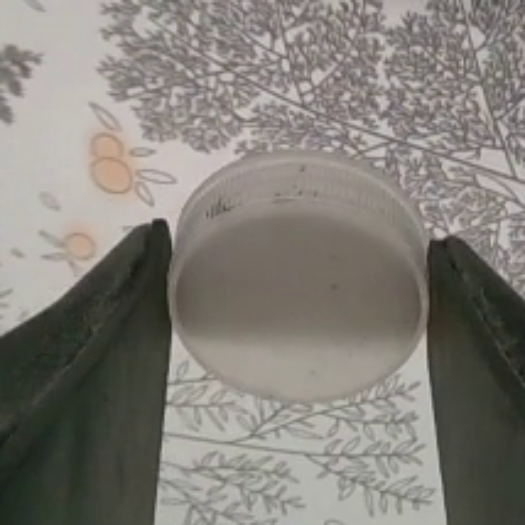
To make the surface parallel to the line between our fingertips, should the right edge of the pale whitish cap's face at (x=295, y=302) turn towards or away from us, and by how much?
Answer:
0 deg
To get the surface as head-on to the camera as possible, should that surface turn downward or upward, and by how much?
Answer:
turn it 40 deg up
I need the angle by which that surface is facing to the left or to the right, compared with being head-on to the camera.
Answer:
2 deg left
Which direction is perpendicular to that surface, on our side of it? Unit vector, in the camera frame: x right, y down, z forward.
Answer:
(-0.05, 0.60, -0.79)
